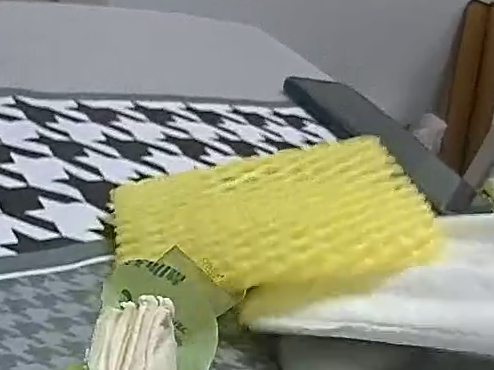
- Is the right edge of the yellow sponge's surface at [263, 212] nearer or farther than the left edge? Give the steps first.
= Normal (right, down, forward): x=-0.18, y=-0.78, z=-0.60
Result: Nearer
